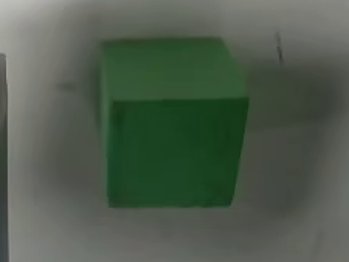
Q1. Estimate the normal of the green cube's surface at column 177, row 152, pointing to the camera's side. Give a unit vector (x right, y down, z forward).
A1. [0.15, 0.49, -0.86]

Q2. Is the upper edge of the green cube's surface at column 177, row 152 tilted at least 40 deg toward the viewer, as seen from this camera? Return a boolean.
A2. false

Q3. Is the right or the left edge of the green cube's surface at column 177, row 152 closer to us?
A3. left

